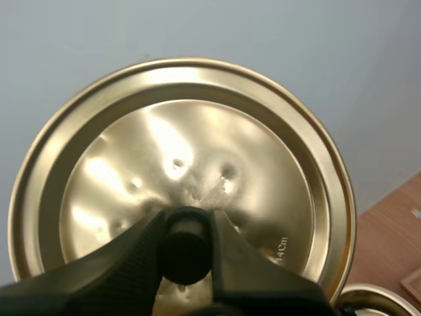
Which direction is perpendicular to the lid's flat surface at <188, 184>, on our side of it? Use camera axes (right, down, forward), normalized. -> (0.02, 0.05, -1.00)
